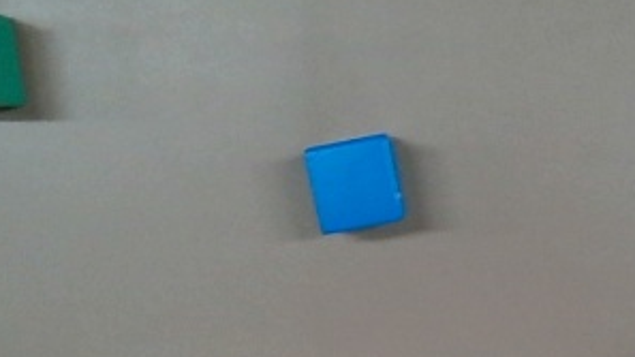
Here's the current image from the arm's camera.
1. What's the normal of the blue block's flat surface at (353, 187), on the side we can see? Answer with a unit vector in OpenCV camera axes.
[-0.14, 0.04, -0.99]
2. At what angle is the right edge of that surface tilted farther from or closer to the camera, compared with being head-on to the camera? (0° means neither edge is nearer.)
6 deg closer to the camera.
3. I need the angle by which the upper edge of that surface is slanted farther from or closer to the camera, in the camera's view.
3 deg closer to the camera.
